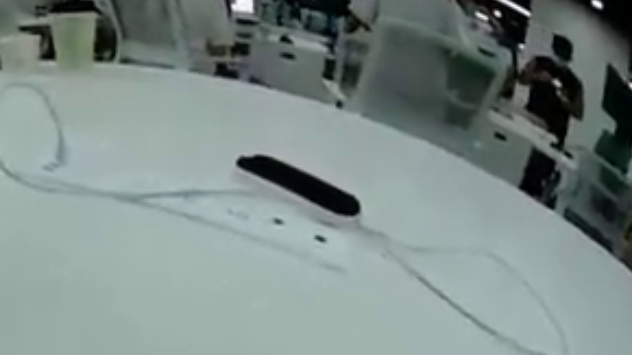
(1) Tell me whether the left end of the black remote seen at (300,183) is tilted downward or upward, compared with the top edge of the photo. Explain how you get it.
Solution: Ends: left (240,156); right (360,213)
Result: up
